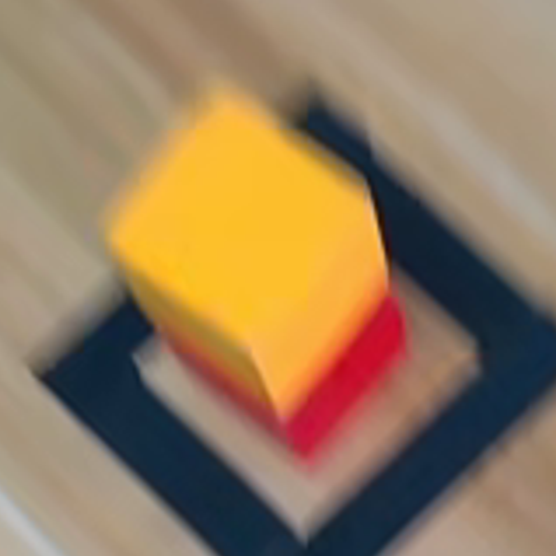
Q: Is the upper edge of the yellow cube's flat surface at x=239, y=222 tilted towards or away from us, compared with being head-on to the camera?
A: away
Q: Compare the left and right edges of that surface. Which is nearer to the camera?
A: right
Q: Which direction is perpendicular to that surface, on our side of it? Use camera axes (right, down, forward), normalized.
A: [-0.17, -0.38, -0.91]
